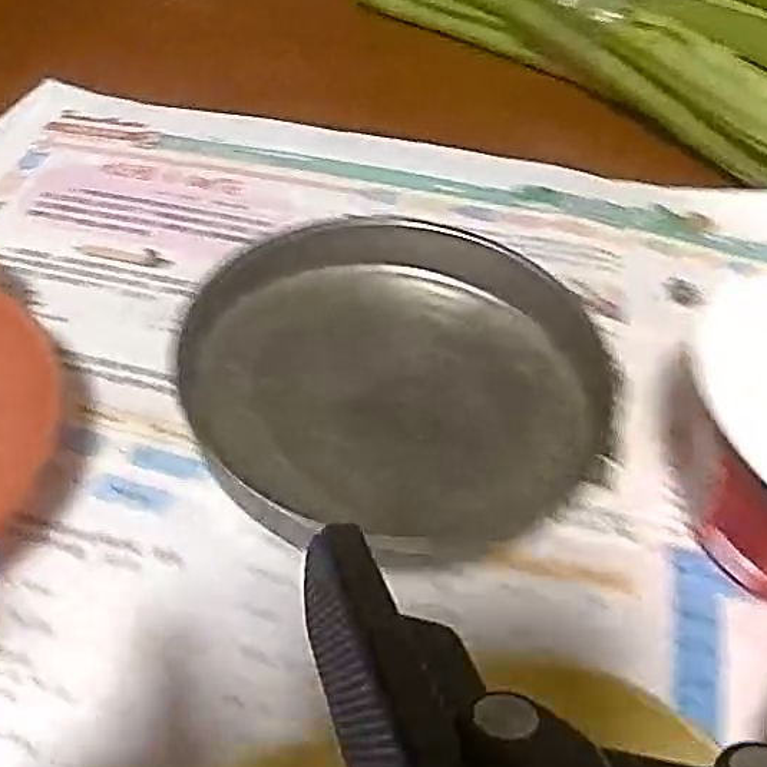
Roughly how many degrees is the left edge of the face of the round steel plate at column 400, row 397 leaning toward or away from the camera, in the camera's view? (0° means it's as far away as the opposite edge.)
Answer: 11 deg toward
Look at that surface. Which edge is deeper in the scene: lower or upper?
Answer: upper
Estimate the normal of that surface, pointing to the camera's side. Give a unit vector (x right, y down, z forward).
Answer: x=0.12, y=-0.67, z=-0.73
